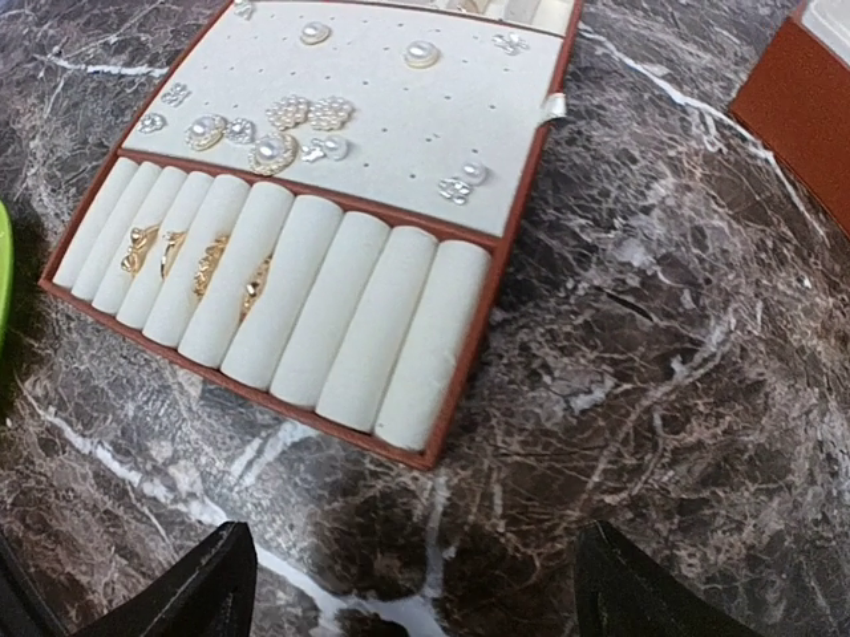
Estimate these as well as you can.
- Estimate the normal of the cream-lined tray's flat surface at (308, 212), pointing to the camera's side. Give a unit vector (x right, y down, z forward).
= [-0.07, -0.25, -0.96]
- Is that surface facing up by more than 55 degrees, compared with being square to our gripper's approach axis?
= No.
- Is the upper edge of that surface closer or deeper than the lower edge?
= Deeper.
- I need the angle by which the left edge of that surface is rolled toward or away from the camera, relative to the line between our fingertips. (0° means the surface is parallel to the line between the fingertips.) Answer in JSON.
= {"direction": "away", "degrees": 5}
